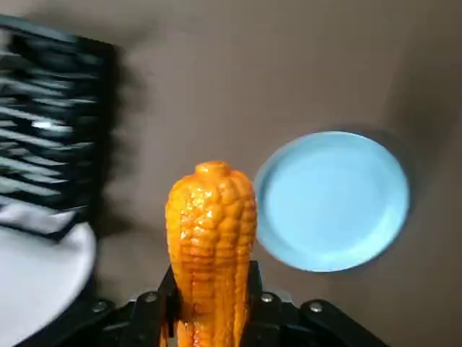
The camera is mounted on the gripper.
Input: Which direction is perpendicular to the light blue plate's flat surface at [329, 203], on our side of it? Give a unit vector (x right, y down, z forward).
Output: x=-0.09, y=0.31, z=-0.95
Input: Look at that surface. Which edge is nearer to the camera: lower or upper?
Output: Upper
